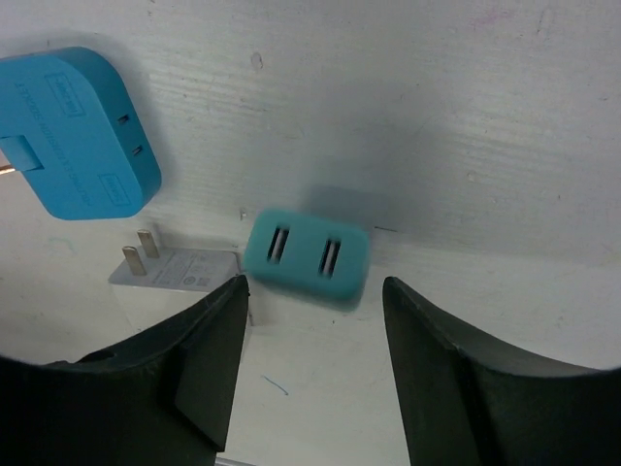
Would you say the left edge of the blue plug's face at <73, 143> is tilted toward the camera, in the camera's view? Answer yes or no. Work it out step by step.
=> Normal (right, down, forward): [-0.17, 0.59, -0.79]
Result: no
